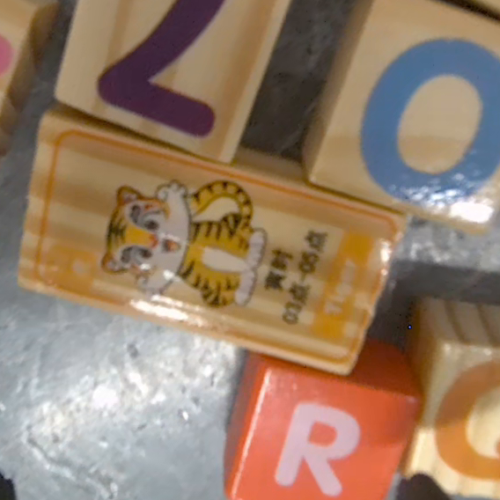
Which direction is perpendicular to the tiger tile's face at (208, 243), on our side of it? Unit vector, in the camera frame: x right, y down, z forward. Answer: [0.02, 0.43, -0.90]
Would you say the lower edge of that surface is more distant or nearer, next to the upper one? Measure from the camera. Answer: more distant
